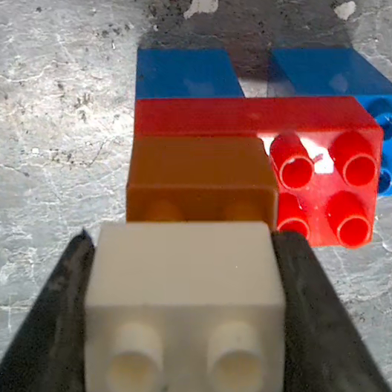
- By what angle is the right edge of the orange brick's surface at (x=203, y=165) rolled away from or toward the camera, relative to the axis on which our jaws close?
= 1° away from the camera
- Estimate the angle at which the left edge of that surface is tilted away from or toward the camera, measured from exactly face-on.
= 2° toward the camera
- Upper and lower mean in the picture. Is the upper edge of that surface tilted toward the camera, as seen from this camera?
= No
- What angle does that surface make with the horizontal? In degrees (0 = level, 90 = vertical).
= 90°
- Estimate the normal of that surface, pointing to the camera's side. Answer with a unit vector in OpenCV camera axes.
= (0.01, -0.83, -0.55)
